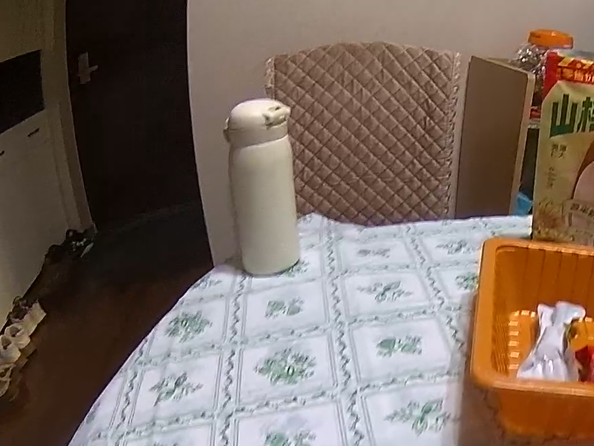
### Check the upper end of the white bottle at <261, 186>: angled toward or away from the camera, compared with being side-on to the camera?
Toward.

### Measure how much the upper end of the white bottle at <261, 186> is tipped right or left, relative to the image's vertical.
6° left.

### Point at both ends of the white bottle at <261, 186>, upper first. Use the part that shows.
<255, 99> and <272, 274>

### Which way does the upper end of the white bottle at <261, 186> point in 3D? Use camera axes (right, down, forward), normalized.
x=-0.12, y=-0.91, z=-0.39

